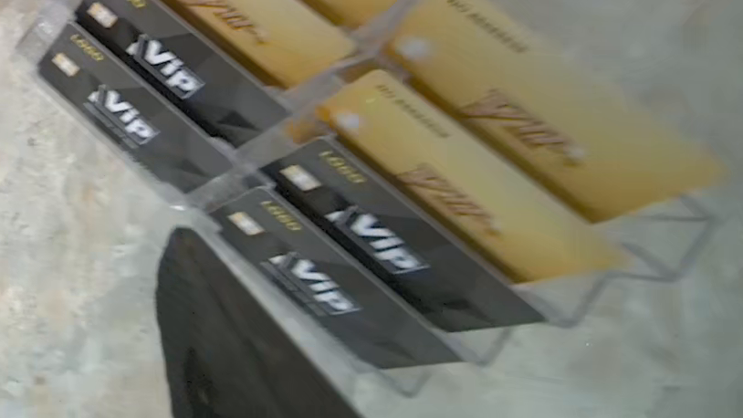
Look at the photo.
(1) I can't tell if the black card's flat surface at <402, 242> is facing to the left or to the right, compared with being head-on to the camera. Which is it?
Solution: left
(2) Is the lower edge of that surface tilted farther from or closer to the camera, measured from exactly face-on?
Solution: farther
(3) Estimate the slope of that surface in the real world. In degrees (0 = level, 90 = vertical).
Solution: 60 degrees
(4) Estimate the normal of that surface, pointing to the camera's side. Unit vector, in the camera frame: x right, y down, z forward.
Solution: x=-0.28, y=0.72, z=-0.63
